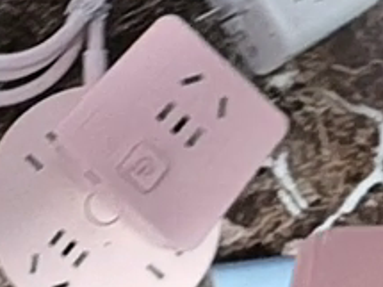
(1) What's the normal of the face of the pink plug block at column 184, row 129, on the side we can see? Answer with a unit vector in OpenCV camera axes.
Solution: x=0.21, y=-0.16, z=-0.96
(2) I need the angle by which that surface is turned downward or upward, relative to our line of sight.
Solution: up by 11 degrees
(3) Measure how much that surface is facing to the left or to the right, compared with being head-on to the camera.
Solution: right by 12 degrees
